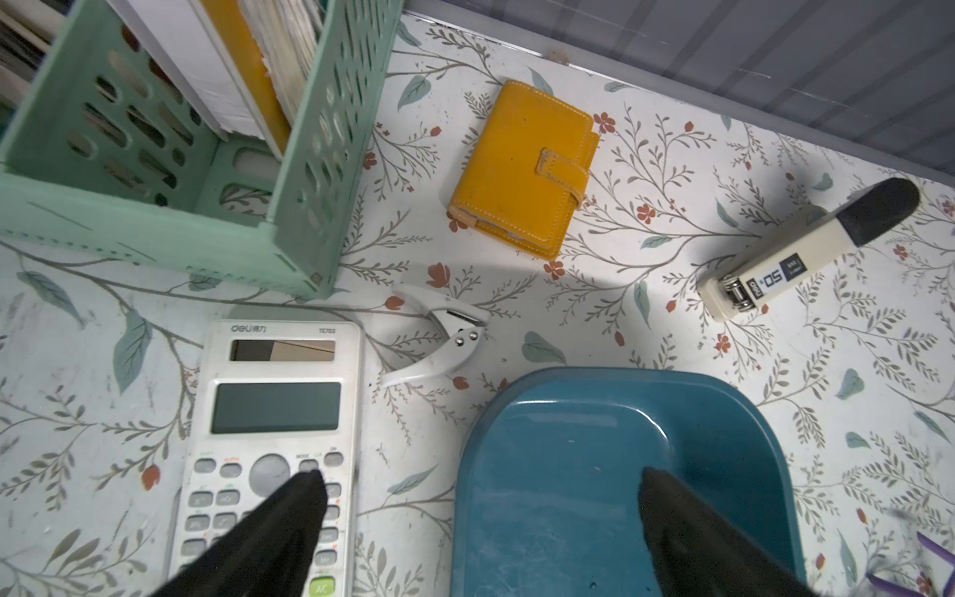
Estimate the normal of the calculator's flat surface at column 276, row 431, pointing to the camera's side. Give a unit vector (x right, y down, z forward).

[0.19, -0.23, -0.96]

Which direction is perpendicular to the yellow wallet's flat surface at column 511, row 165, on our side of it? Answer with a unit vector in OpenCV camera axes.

[0.15, -0.22, -0.96]

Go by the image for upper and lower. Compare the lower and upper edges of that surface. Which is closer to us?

Lower

